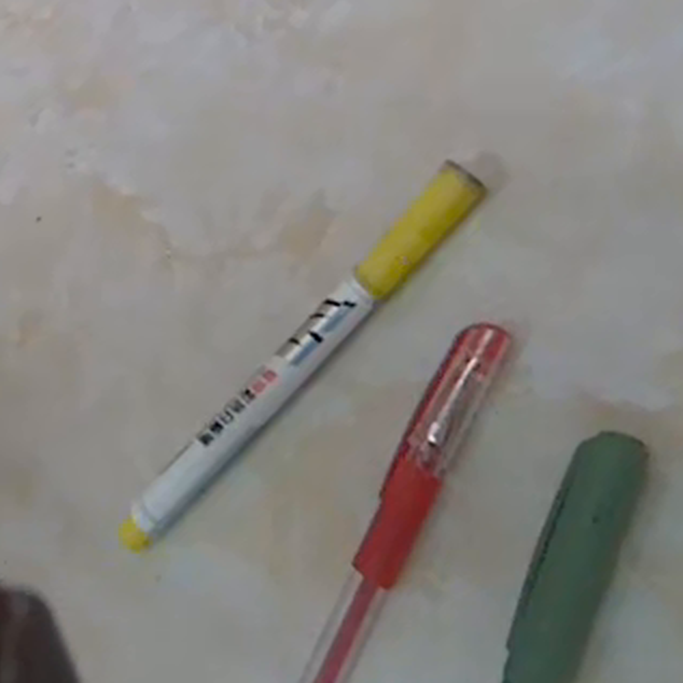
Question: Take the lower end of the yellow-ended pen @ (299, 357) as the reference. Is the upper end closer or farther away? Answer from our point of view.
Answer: Closer

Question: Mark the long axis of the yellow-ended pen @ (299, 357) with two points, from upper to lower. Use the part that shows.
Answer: (473, 173) and (125, 542)

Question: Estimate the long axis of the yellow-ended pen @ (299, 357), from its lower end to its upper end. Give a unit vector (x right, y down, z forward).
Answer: x=0.69, y=-0.68, z=-0.24

